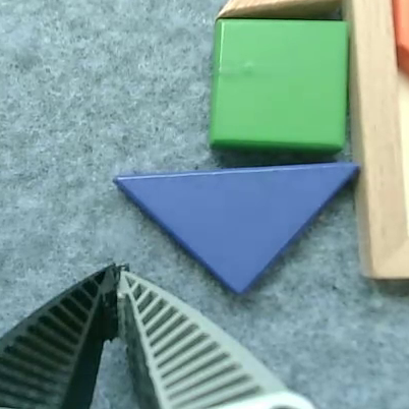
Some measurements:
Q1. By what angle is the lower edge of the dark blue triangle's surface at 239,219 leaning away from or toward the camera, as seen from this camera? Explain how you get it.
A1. Normal (right, down, forward): (0.05, -0.07, -1.00)
Result: toward by 2 degrees

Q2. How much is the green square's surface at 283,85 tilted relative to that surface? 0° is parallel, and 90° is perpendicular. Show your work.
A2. Normal (right, down, forward): (0.06, -0.06, -1.00)
Other normal: (0.05, -0.07, -1.00)
Result: 1 degree

